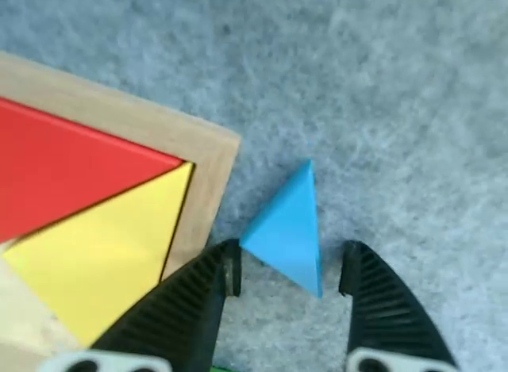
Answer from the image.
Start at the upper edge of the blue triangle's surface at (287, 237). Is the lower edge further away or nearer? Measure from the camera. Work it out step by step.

Normal (right, down, forward): x=-0.07, y=0.37, z=-0.93
Result: further away

